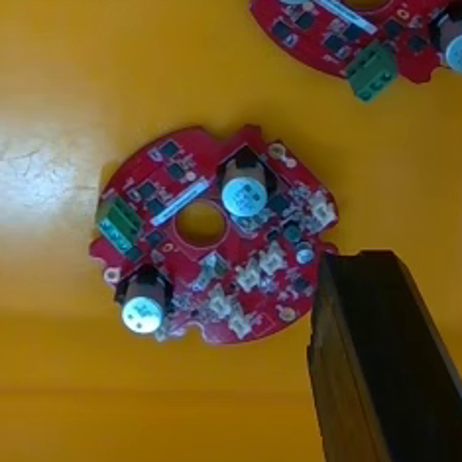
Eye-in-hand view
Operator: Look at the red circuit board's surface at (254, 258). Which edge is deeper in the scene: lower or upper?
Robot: lower
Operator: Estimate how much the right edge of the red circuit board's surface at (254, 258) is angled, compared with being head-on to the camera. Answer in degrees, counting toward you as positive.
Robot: 1
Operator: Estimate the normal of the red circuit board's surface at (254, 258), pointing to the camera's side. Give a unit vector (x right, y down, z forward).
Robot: (-0.03, 0.56, -0.83)
